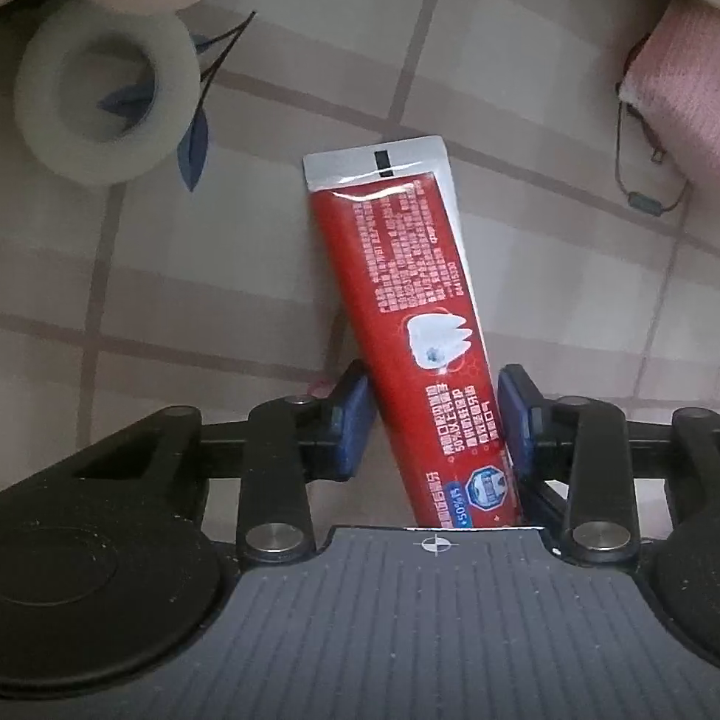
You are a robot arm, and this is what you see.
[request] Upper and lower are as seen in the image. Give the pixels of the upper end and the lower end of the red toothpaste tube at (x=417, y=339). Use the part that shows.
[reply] (x=365, y=139) and (x=472, y=537)
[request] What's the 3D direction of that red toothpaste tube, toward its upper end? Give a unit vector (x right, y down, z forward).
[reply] (-0.26, -0.96, -0.10)
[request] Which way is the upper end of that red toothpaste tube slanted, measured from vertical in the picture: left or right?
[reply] Left.
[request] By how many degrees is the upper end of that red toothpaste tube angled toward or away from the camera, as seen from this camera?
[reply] Toward by 6°.
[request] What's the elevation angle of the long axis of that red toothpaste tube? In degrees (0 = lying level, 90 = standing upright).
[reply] 20°.
